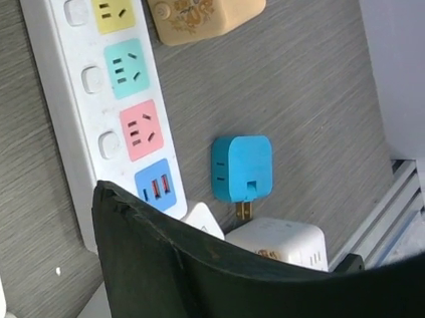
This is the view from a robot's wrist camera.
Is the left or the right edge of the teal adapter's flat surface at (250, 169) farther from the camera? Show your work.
Normal (right, down, forward): x=0.82, y=0.07, z=-0.57
Result: right
